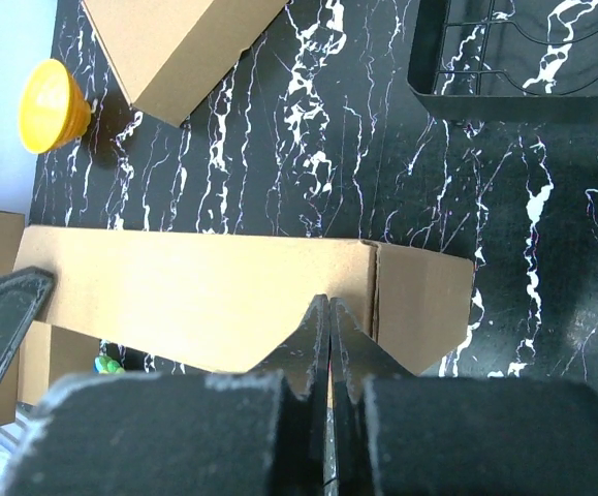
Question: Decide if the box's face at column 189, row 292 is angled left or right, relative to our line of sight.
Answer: left

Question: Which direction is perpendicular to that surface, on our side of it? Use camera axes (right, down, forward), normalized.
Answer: (-0.54, -0.07, -0.84)

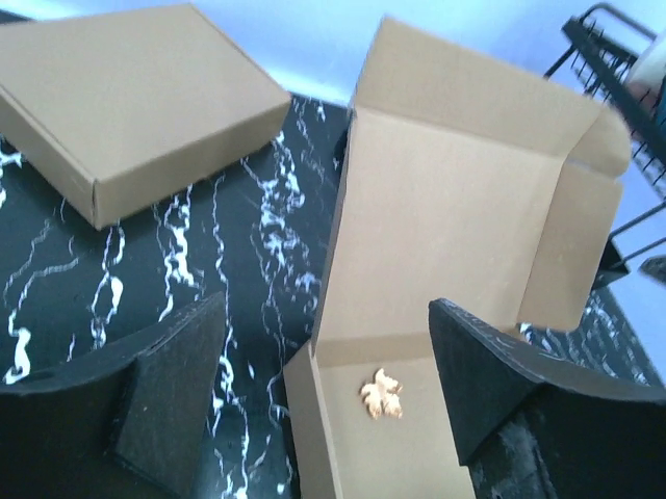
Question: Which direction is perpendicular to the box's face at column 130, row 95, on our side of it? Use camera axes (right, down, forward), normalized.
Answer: (0.43, -0.51, -0.74)

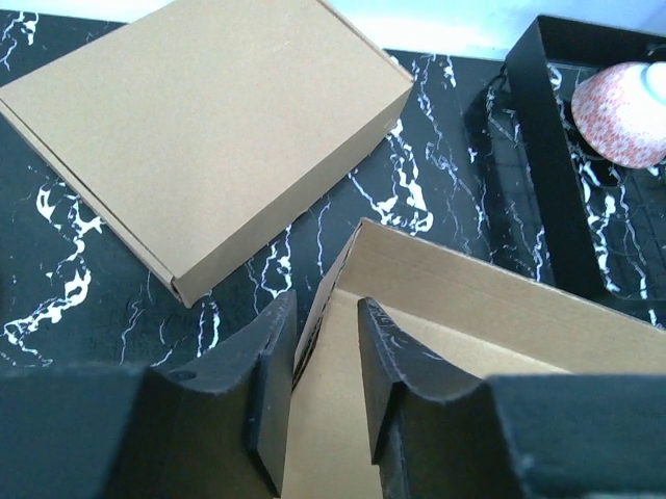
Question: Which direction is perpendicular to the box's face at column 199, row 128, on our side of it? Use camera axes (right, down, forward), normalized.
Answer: (0.20, -0.34, -0.92)

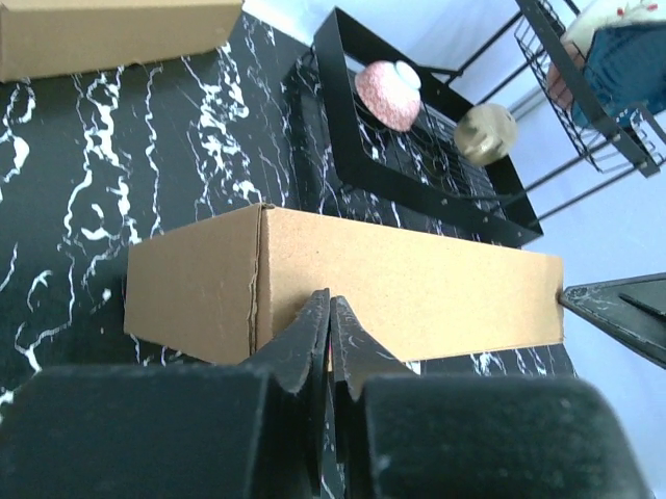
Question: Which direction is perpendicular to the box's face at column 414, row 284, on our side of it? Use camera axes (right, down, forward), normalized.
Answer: (0.64, -0.06, -0.76)

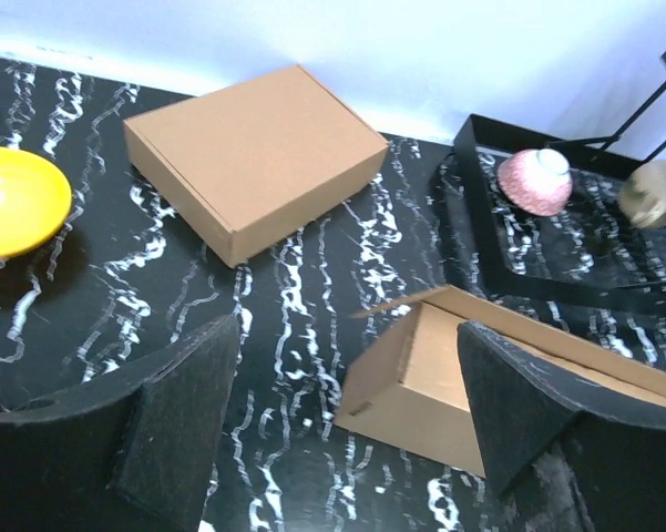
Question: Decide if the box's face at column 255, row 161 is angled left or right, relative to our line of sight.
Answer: right

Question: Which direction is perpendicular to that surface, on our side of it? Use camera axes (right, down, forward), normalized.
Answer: (0.26, -0.53, -0.81)

